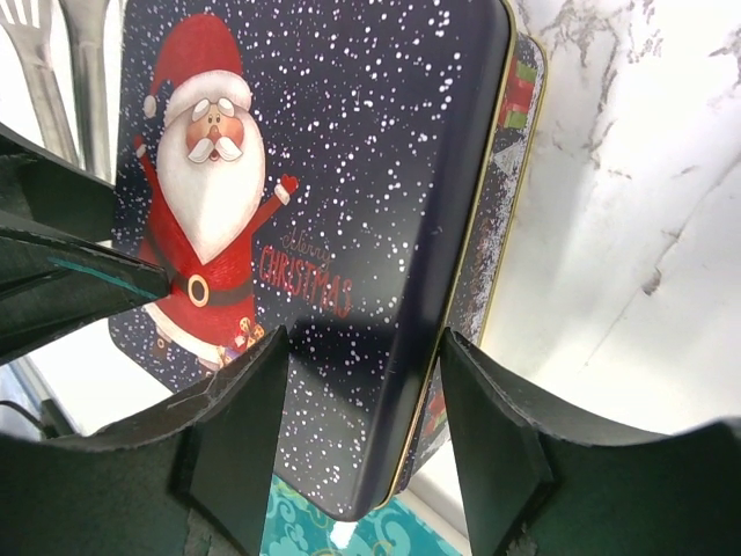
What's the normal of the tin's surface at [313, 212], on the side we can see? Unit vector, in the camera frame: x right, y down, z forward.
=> x=-0.56, y=0.11, z=-0.82
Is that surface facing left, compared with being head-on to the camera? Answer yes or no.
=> Yes.
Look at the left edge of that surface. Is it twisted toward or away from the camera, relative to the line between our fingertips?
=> Away.
